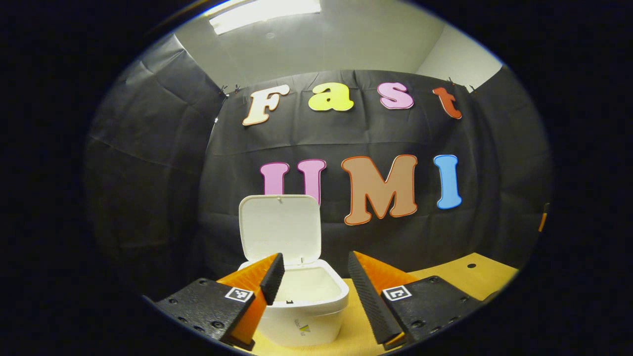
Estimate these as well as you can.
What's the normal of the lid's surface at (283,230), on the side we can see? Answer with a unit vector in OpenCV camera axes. x=0.23, y=-0.07, z=-0.97
